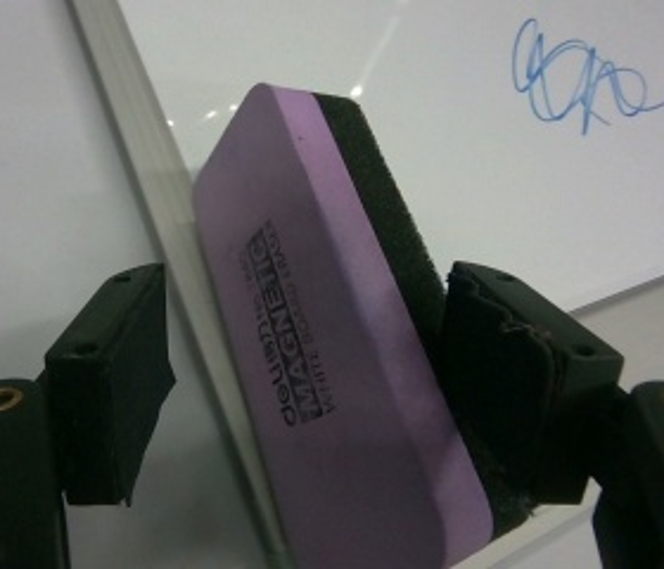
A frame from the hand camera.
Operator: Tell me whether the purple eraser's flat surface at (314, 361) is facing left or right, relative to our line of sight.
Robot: Left
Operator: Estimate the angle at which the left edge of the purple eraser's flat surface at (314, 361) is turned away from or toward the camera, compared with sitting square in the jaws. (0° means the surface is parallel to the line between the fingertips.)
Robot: 55 deg away
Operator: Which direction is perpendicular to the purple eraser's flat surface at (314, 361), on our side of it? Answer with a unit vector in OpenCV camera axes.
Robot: x=-0.73, y=0.04, z=-0.68
